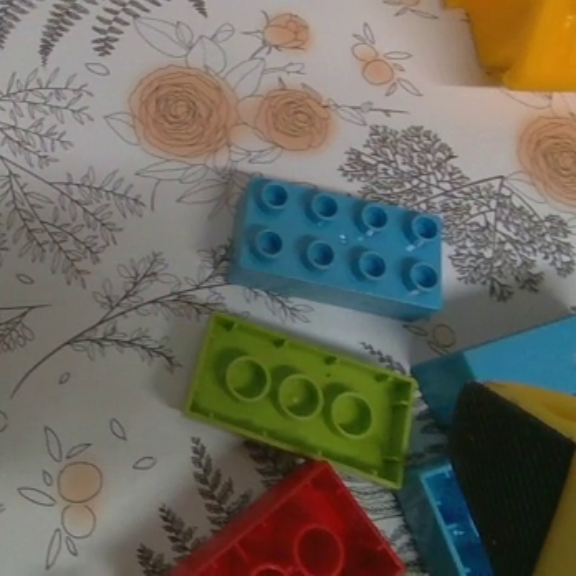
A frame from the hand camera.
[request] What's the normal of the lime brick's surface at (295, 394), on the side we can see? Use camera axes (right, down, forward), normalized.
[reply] (0.27, -0.24, -0.93)
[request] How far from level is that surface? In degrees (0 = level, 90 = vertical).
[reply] 2°
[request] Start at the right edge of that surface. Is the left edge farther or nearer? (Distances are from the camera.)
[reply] nearer
